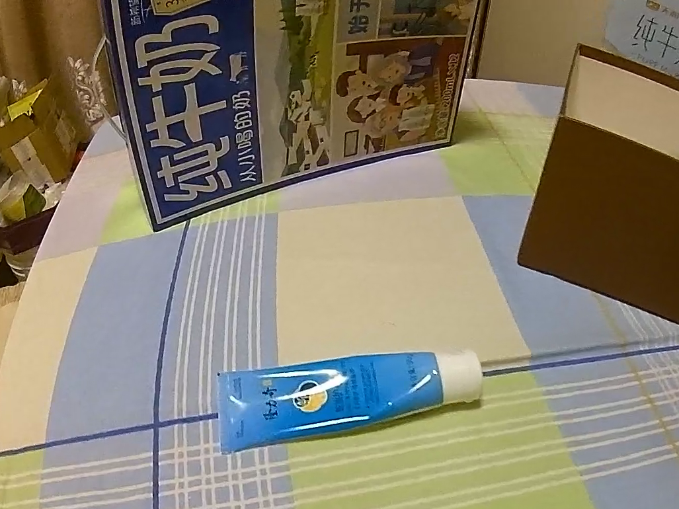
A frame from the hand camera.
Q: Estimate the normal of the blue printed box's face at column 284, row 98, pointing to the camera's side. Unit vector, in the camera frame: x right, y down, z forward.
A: (0.46, 0.58, -0.67)
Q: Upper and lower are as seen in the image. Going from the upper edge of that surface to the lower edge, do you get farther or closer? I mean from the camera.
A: farther
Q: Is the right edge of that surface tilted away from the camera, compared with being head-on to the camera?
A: yep
